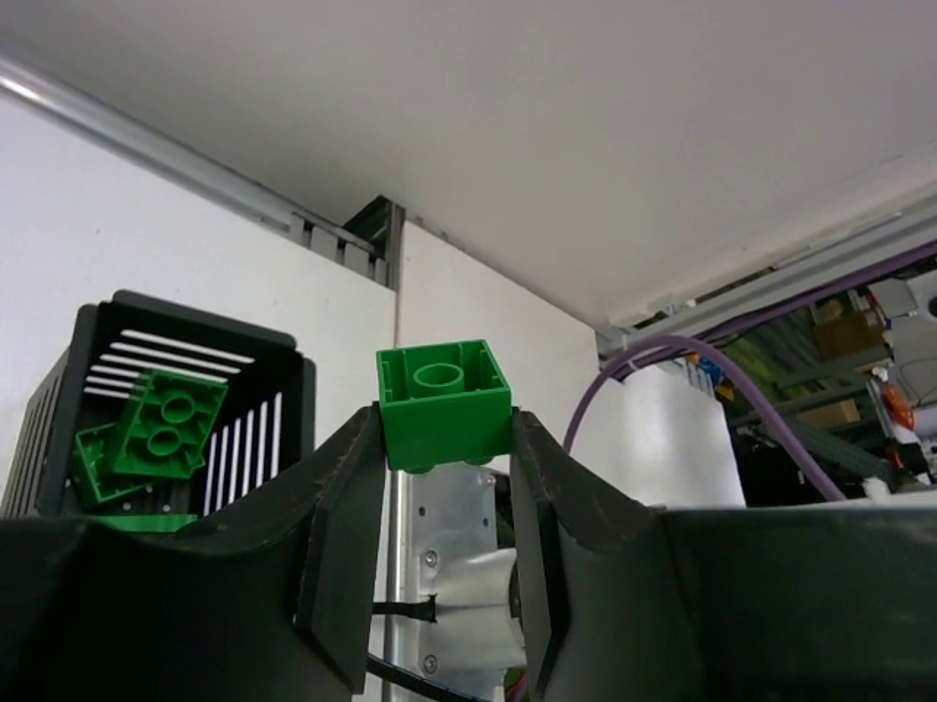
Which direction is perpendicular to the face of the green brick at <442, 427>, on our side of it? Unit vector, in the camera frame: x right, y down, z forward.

(0.09, 0.47, -0.88)

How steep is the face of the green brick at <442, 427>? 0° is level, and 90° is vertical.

64 deg.

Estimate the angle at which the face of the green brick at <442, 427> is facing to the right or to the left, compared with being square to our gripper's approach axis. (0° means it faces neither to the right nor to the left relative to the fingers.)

Right by 6 deg.

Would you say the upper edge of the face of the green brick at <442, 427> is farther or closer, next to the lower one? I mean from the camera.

Closer.

